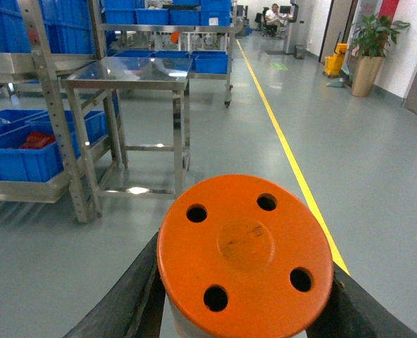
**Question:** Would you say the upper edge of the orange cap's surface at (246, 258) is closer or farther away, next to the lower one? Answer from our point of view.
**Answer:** Farther away

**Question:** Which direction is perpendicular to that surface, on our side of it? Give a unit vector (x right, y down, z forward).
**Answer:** x=0.03, y=-0.45, z=-0.89

